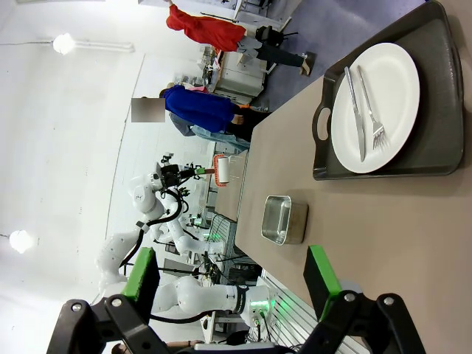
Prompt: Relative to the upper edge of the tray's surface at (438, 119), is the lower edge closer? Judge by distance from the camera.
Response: yes

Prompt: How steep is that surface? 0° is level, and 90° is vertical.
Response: 4°

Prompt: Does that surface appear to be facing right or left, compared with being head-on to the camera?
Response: left

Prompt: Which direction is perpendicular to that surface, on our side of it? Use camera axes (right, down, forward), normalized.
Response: (-0.94, -0.18, -0.29)

